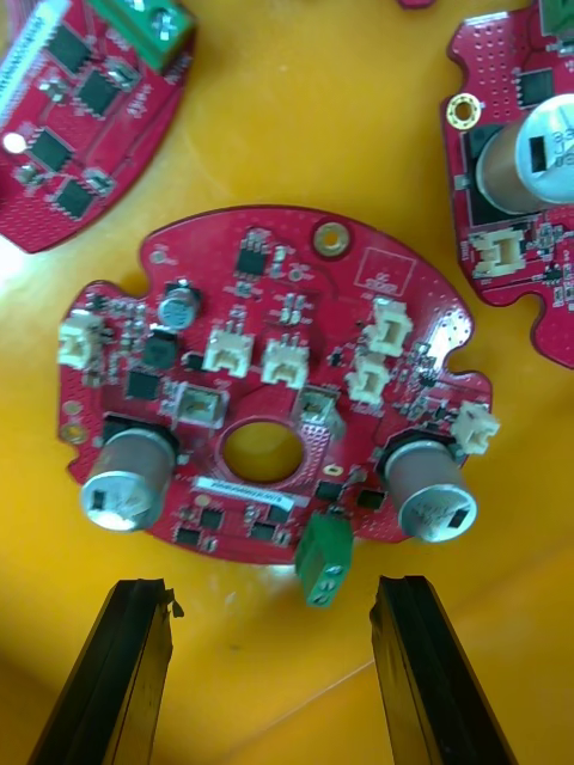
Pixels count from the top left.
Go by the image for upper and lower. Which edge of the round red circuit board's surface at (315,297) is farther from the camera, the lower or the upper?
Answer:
The lower edge
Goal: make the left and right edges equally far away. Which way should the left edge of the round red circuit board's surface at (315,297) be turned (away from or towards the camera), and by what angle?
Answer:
Turn it 5 degrees away from the camera
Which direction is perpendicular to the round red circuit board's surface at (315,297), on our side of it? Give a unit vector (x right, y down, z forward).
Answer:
[0.02, 0.50, -0.86]
